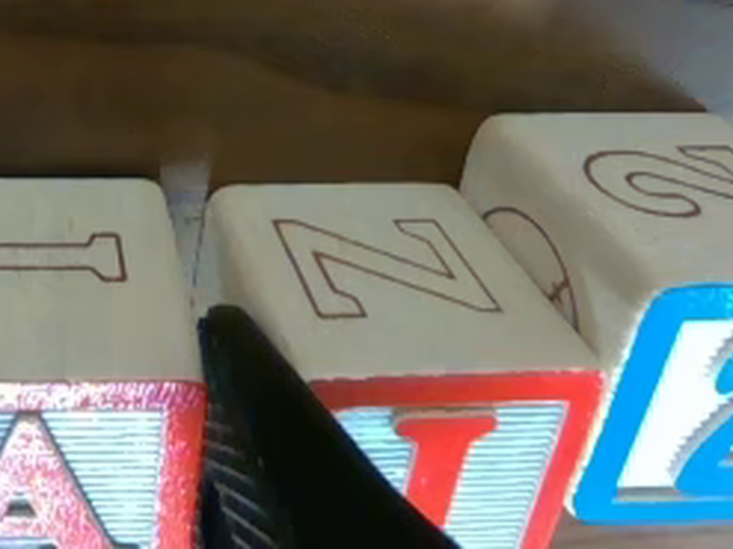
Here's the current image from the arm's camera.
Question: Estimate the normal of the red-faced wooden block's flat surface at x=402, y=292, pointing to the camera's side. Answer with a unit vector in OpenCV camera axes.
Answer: (0.20, -0.78, -0.59)

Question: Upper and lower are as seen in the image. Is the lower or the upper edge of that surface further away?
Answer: The upper edge.

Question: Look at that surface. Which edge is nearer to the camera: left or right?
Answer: The left edge.

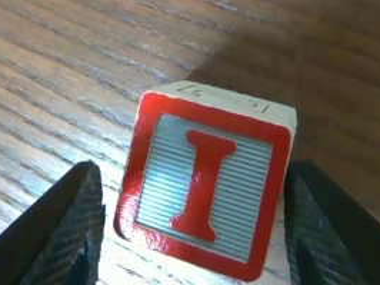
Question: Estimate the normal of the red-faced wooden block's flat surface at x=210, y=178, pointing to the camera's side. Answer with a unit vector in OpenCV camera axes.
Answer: (-0.18, 0.14, -0.97)

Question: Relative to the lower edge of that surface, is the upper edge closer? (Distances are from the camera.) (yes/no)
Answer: Yes.

